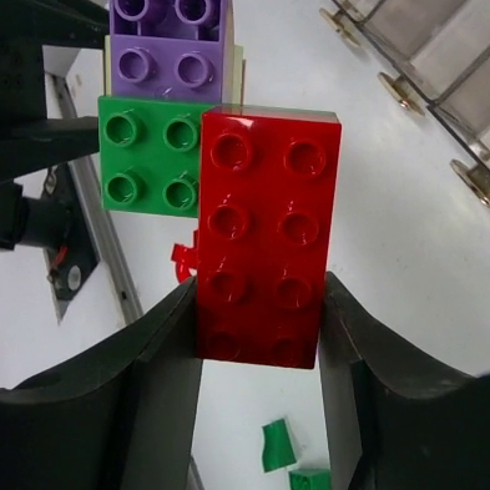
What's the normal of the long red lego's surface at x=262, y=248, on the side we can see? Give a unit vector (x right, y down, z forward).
(-0.10, 0.31, -0.95)
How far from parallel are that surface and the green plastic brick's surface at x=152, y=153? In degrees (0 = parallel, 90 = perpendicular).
2°
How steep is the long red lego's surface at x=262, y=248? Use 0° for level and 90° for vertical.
47°
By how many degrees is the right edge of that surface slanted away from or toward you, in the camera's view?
Toward by 4°
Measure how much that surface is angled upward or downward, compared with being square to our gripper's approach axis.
Up by 35°
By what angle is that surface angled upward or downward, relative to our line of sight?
Down by 18°
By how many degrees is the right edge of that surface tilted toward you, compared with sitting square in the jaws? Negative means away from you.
2
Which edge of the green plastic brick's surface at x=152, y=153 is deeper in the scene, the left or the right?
Left
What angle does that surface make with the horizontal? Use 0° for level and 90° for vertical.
45°
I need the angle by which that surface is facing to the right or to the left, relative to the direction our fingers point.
Left by 5°
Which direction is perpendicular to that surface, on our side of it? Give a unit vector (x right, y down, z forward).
(-0.13, 0.30, -0.94)
